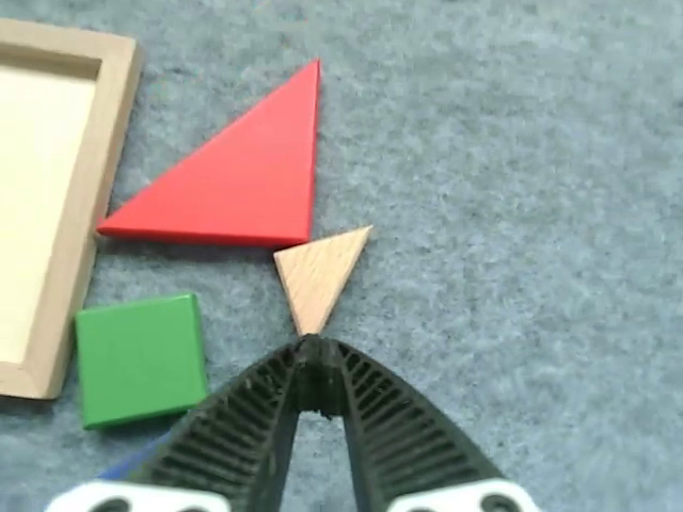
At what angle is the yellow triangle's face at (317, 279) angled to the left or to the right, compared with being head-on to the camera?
right by 1°
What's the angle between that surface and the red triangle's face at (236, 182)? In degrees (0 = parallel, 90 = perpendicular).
2°
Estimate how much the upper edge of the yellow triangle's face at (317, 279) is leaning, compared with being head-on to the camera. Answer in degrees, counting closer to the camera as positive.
-10
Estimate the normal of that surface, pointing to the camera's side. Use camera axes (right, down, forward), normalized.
(0.07, -0.22, -0.97)
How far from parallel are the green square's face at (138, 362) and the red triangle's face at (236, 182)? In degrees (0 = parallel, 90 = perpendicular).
1°
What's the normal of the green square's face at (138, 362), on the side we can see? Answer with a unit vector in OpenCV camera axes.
(0.07, -0.24, -0.97)
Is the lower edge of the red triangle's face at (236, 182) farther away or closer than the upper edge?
closer
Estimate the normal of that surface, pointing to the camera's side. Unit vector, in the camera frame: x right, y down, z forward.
(0.05, -0.25, -0.97)
